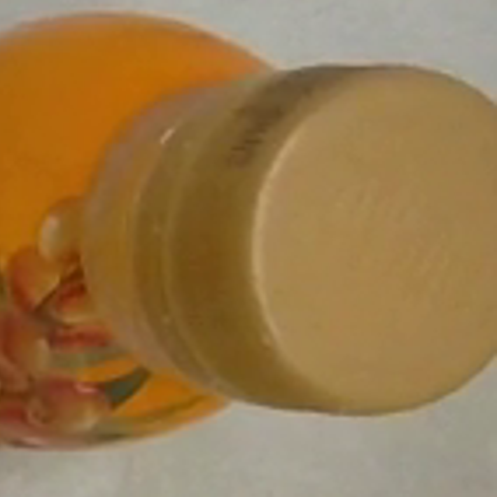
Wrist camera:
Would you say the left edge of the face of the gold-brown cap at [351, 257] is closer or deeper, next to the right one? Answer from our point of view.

Closer.

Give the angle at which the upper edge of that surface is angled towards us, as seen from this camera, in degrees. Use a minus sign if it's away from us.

2

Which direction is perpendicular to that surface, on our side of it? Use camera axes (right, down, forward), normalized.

(0.62, 0.01, -0.78)

